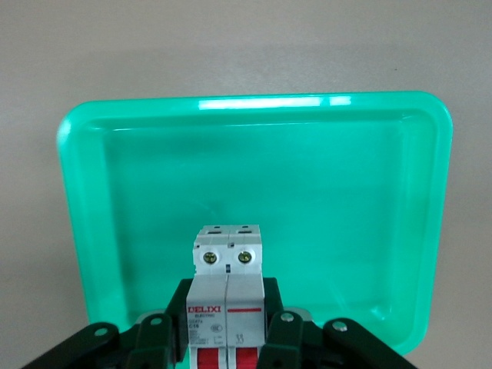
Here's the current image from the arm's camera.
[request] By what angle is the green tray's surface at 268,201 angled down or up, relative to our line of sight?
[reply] 17° down.
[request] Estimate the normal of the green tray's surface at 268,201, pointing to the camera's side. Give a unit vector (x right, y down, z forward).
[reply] (0.02, 0.23, -0.97)
